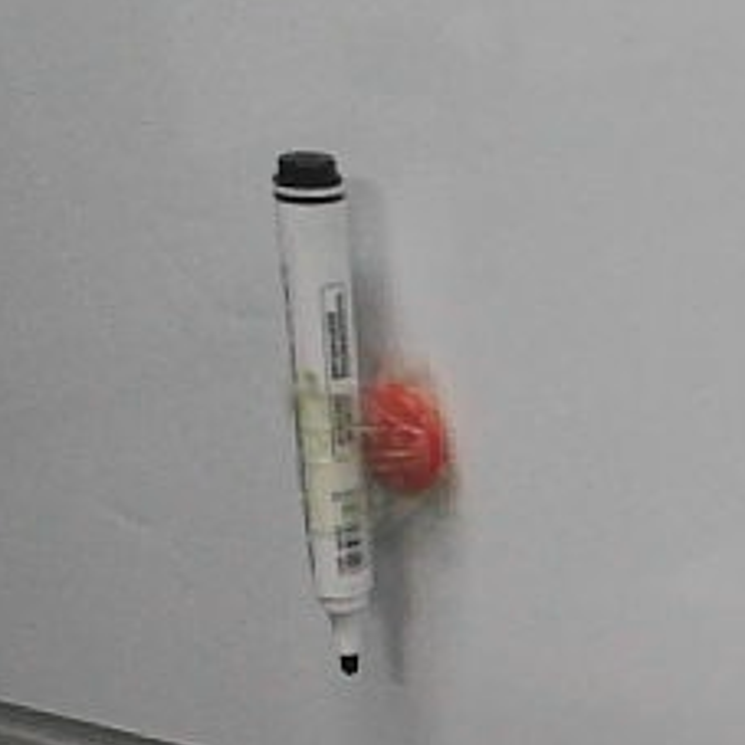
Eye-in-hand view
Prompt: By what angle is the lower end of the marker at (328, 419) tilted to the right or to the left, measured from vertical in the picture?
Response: 5 deg right

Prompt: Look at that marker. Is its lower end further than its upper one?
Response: yep

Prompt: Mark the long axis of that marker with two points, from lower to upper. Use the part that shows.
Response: (352, 674) and (302, 152)

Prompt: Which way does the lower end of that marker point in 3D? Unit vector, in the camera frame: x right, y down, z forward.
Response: (0.05, 0.95, 0.30)

